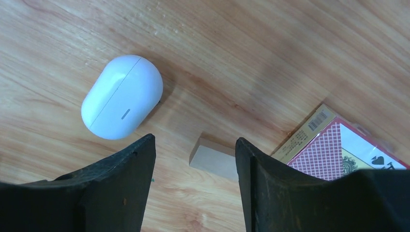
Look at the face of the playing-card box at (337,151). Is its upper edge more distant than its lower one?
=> nope
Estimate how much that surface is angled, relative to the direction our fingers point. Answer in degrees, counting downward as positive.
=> -22
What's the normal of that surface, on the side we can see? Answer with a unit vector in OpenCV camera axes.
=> (0.01, 0.47, -0.88)
